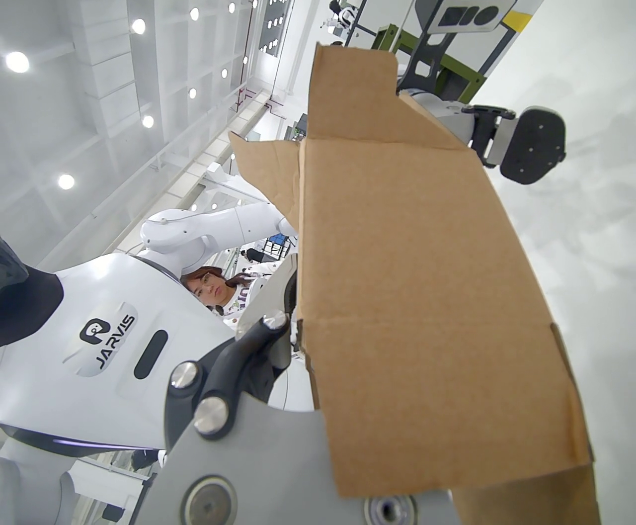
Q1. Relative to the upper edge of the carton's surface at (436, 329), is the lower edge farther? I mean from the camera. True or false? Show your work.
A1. Normal (right, down, forward): [0.09, -0.44, -0.89]
Result: False

